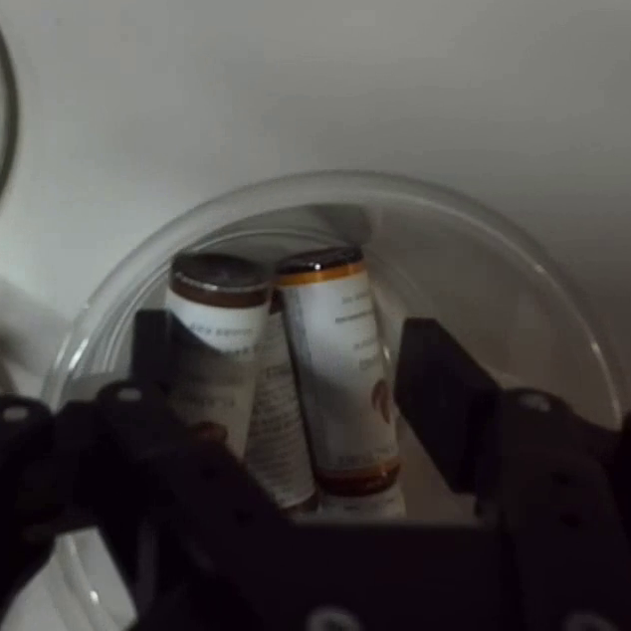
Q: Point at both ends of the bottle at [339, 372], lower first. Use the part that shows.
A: [363, 501] and [316, 250]
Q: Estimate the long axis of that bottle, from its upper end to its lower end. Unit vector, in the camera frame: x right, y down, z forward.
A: [0.17, 0.98, 0.05]
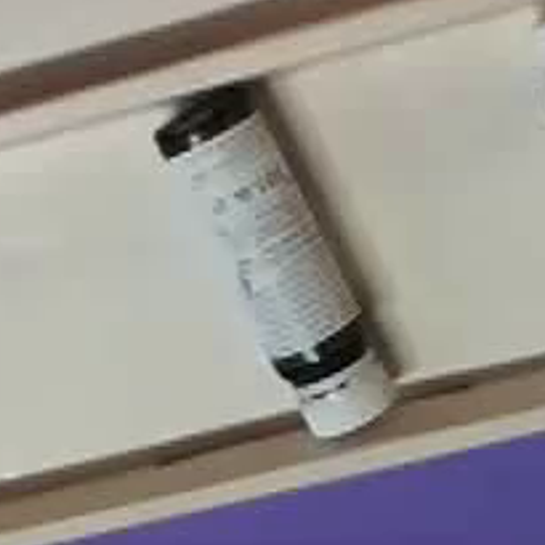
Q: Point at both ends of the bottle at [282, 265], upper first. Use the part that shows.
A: [199, 94] and [361, 428]
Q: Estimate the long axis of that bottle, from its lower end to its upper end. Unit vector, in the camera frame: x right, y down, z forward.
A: [-0.44, -0.88, -0.17]
